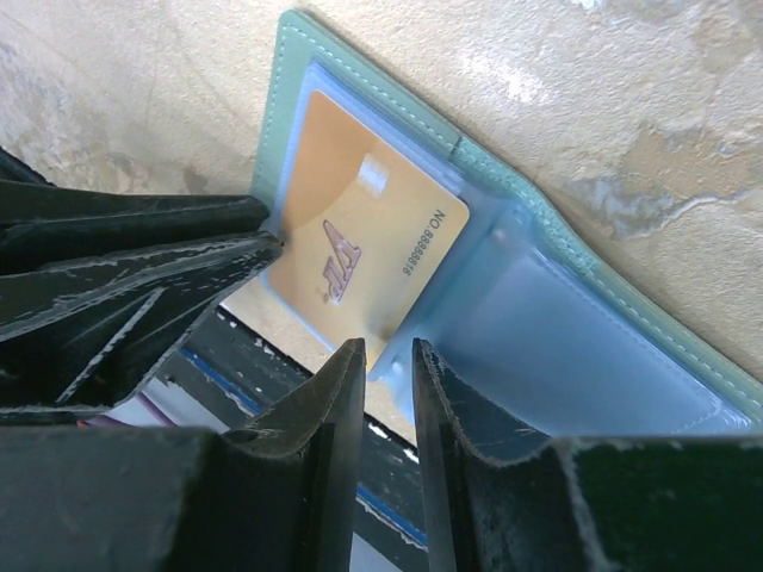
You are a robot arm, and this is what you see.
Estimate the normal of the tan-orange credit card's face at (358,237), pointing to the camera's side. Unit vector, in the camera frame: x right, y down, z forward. [-0.59, 0.47, -0.66]
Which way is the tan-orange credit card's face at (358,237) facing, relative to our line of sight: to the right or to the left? To the left.
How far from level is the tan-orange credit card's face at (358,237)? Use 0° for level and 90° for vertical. 2 degrees.
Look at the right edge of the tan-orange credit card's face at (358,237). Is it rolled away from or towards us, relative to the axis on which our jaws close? Towards us.
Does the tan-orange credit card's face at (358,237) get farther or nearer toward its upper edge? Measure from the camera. Nearer.
